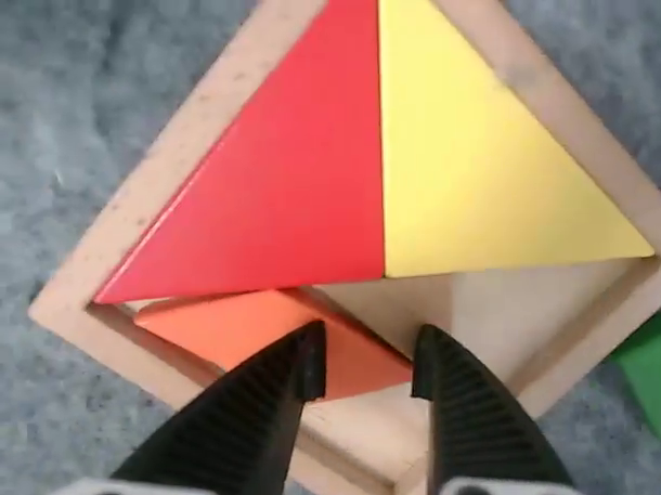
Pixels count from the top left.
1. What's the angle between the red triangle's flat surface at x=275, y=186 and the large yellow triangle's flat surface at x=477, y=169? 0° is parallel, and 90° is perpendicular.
2°.
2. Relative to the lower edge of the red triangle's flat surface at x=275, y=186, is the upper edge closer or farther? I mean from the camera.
Closer.
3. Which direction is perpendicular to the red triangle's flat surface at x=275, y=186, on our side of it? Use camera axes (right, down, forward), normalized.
x=0.04, y=0.34, z=-0.94
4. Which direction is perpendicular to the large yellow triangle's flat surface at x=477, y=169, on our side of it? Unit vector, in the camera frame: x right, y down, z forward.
x=0.00, y=0.36, z=-0.93
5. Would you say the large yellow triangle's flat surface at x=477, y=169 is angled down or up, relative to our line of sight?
Down.
